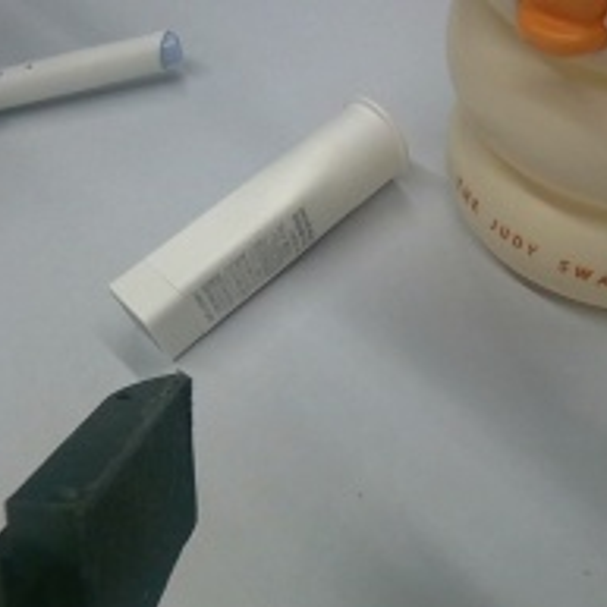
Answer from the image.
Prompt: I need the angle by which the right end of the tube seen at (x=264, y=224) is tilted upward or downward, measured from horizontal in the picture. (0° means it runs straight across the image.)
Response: 36° upward

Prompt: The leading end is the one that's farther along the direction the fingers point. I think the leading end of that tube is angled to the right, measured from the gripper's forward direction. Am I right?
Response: Yes

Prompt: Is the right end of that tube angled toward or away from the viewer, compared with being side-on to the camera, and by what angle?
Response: 16° away from the viewer

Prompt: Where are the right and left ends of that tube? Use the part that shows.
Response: (x=395, y=127) and (x=134, y=320)

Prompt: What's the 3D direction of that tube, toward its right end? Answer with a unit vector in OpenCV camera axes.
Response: (0.76, -0.60, 0.25)

